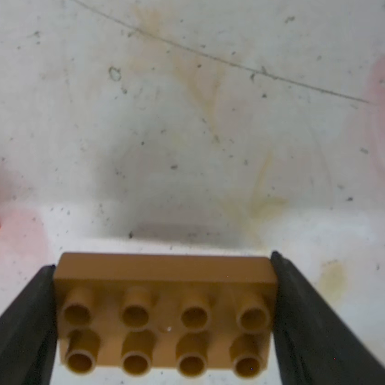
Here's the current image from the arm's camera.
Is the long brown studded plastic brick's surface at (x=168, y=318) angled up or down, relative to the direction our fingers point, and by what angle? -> Up by 14 degrees
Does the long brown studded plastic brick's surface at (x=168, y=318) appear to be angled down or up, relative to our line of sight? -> Down
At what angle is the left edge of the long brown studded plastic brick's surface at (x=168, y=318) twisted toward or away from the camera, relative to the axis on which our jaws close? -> Toward by 1 degree
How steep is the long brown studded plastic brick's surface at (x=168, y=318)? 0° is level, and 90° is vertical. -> 6 degrees
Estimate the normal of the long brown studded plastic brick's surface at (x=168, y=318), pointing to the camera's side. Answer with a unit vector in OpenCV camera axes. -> (0.11, 0.47, -0.88)
